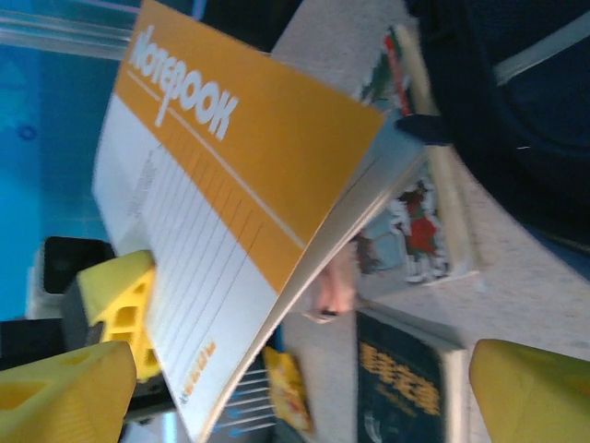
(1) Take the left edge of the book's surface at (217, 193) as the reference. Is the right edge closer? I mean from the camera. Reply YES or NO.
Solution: YES
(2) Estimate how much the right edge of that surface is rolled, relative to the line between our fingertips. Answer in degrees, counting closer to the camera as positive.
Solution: 43
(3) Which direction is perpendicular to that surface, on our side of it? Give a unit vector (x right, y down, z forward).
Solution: (-0.70, -0.11, -0.71)
